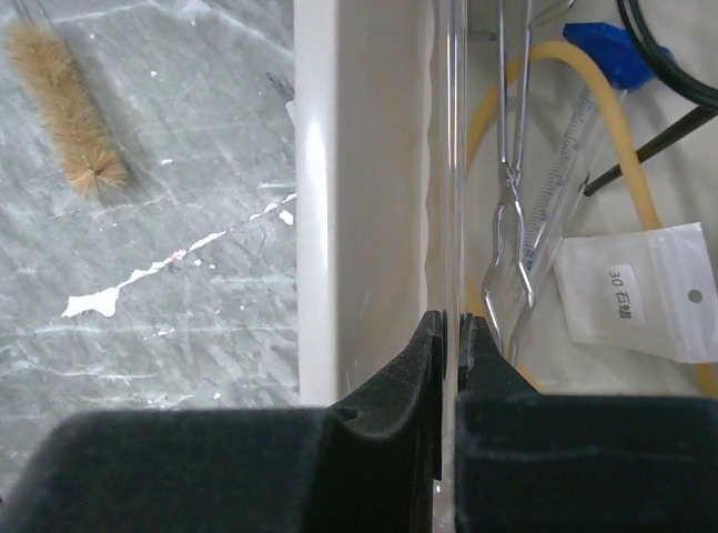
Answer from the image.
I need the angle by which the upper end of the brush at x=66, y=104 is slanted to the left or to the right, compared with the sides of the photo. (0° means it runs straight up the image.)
24° to the left
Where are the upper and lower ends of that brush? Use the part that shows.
x=19, y=2 and x=103, y=191
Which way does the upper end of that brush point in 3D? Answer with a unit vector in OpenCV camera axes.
x=-0.37, y=-0.93, z=0.05
